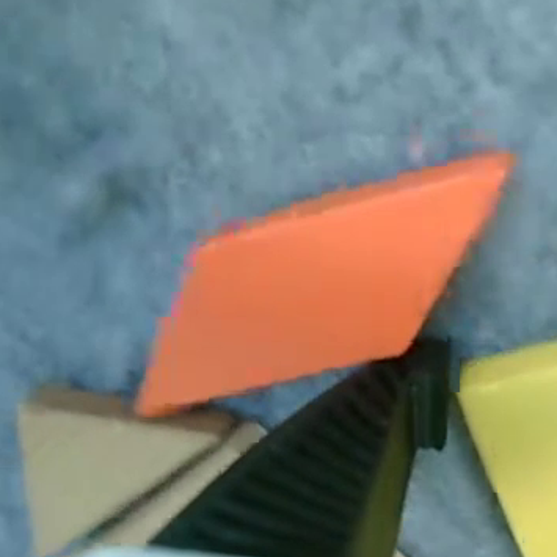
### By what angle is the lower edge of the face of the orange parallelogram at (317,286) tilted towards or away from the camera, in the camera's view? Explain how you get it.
Normal (right, down, forward): [-0.33, 0.45, -0.83]
Result: 29° away from the camera.

